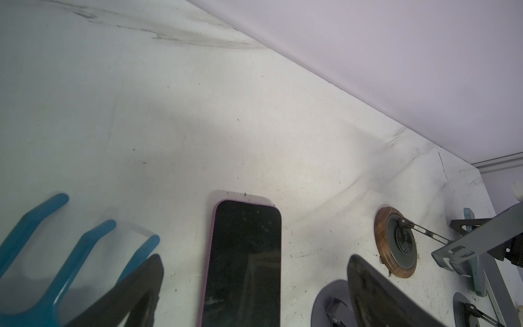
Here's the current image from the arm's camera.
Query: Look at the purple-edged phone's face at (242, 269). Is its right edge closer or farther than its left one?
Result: farther
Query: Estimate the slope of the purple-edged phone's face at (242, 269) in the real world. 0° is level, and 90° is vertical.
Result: 2 degrees
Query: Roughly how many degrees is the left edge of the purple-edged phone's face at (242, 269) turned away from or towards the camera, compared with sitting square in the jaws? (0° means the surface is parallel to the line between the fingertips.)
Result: 27 degrees towards
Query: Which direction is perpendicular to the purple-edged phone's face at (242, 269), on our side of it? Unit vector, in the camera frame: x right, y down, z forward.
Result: x=0.47, y=-0.28, z=-0.84
